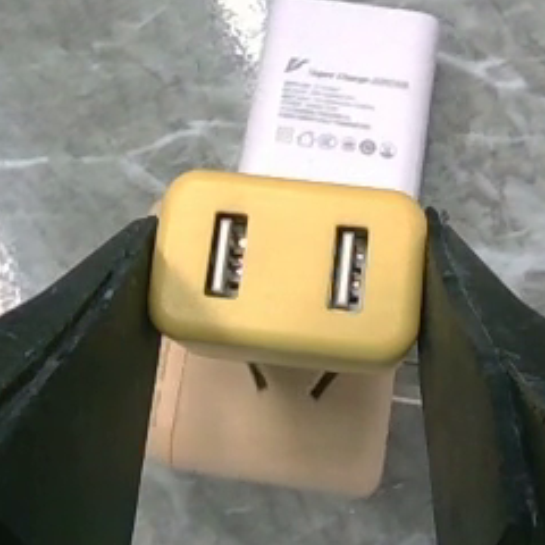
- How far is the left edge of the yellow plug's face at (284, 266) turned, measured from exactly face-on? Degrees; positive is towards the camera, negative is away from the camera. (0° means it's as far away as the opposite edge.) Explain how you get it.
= Normal (right, down, forward): x=-0.07, y=-0.14, z=-0.99
Result: -3
